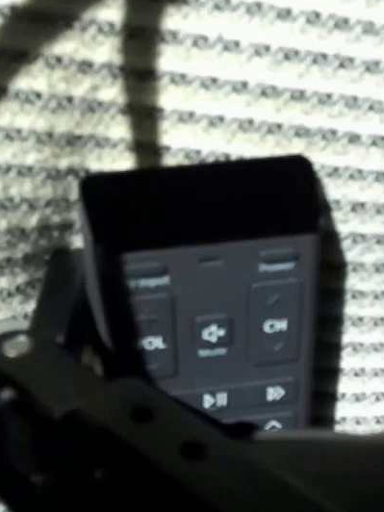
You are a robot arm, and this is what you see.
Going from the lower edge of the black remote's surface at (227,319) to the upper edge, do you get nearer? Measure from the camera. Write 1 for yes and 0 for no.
1
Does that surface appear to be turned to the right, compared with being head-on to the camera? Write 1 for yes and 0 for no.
1
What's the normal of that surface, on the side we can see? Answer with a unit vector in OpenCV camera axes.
(0.21, 0.38, -0.90)
